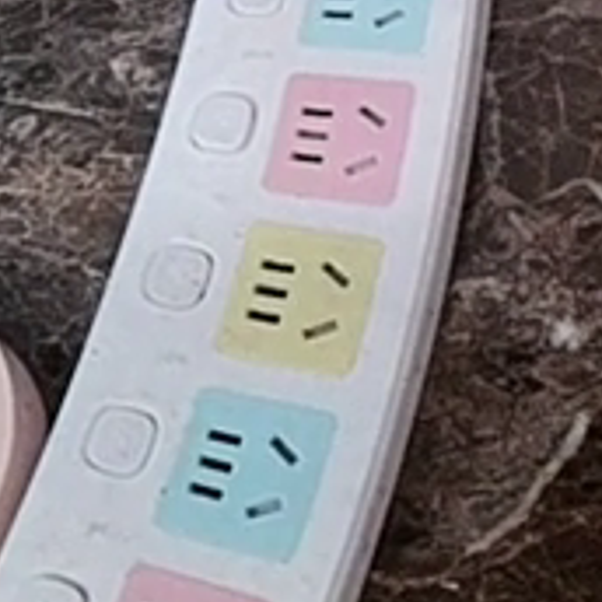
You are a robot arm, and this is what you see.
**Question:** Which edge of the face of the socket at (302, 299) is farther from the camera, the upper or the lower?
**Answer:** upper

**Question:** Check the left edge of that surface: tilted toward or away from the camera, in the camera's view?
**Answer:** away

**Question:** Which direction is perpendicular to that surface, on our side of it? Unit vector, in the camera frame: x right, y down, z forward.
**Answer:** x=-0.16, y=-0.43, z=-0.89

